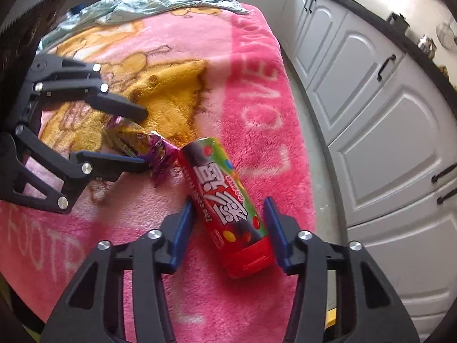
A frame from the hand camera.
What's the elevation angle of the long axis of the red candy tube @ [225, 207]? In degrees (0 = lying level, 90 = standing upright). 1 degree
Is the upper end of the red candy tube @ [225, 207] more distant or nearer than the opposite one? More distant
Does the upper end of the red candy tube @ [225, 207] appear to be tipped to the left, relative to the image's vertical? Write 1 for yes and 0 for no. 1
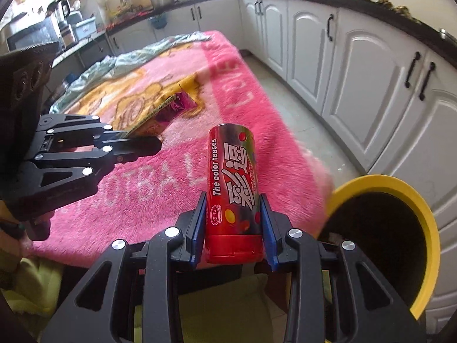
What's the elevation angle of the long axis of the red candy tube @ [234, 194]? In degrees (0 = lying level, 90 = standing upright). 9 degrees
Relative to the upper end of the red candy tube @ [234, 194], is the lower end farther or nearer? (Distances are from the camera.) Nearer
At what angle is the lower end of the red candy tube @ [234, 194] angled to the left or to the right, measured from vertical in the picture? 2 degrees to the right
